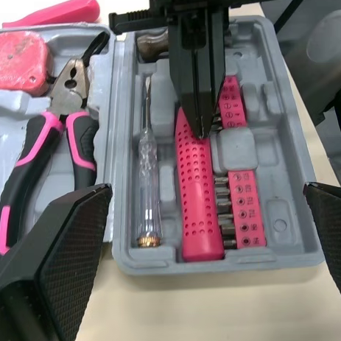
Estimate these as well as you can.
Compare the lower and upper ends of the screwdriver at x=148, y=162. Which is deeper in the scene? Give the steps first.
Ends: upper x=145, y=76; lower x=151, y=247
Axis, lower to upper (right, down, forward): [-0.07, -0.89, 0.45]
Result: upper
